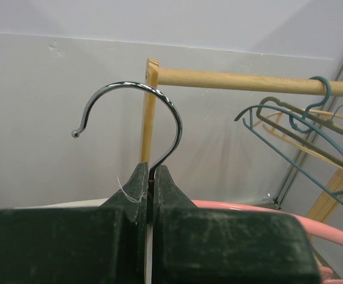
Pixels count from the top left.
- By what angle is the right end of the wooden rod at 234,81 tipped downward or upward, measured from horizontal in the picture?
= 5 degrees downward.
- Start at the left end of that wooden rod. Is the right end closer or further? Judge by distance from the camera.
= Further.
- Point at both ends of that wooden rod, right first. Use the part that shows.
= 326,89 and 158,75
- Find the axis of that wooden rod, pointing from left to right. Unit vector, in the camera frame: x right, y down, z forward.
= x=0.98, y=0.04, z=0.21
